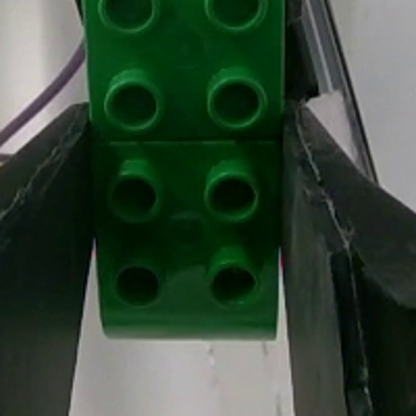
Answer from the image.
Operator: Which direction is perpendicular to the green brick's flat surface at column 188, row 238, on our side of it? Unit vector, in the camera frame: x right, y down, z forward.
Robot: x=0.01, y=0.44, z=-0.90
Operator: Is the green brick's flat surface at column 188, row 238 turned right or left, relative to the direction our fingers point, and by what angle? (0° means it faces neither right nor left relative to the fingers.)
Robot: right by 2 degrees
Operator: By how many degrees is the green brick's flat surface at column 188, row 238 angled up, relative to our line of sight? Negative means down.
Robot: -28
